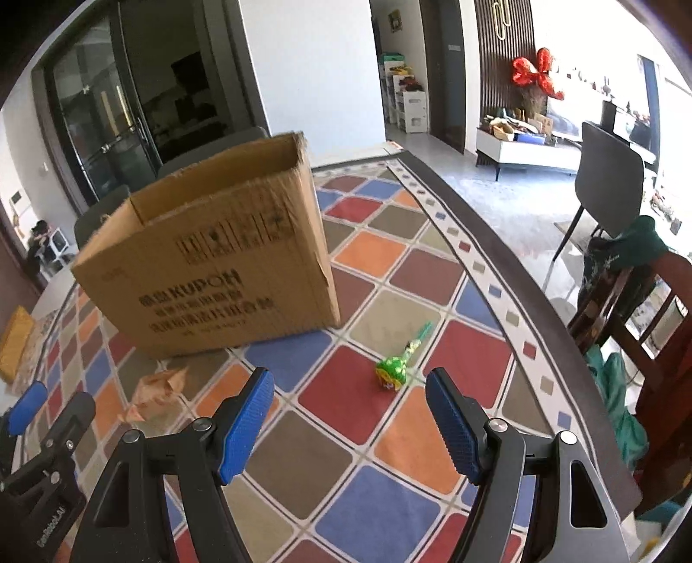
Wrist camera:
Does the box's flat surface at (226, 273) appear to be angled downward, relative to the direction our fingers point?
Yes.
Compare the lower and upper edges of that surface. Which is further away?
The lower edge.
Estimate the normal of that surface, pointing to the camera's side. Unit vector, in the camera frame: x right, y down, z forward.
[0.15, 0.69, -0.71]
